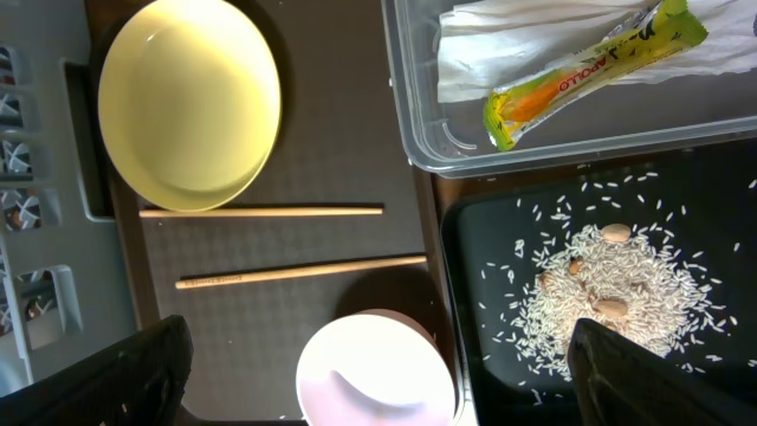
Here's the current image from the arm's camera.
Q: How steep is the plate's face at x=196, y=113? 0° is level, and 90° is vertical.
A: 1°
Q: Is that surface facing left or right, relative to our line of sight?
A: Left
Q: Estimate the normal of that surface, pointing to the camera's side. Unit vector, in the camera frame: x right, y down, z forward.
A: (-0.21, 0.09, -0.97)
